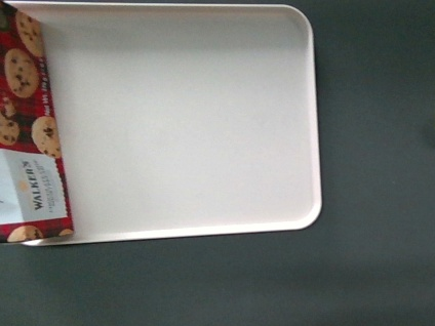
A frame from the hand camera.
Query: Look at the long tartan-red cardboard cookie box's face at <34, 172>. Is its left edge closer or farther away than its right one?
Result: closer
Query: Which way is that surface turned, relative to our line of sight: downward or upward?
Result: up
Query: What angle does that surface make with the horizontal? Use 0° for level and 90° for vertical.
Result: 85°
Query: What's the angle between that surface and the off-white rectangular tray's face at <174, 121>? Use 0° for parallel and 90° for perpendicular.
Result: 85°
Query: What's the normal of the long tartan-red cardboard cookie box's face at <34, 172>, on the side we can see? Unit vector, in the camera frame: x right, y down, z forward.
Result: [0.97, -0.12, -0.22]
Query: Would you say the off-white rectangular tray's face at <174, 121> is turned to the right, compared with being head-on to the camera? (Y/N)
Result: N
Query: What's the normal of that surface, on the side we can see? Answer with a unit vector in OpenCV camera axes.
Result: [-0.14, -0.06, -0.99]
